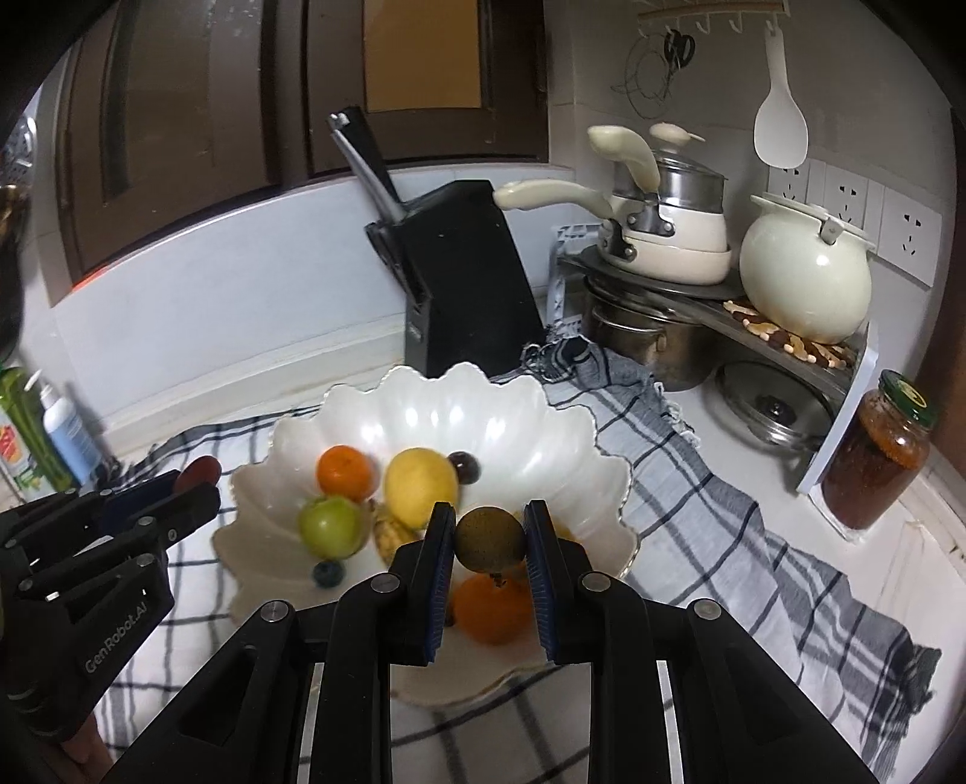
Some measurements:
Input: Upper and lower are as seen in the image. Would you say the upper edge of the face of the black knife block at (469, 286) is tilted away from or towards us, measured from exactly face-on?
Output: Towards
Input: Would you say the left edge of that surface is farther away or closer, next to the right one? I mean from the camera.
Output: Closer
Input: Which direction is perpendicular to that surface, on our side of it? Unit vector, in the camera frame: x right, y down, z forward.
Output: x=0.44, y=0.47, z=-0.77
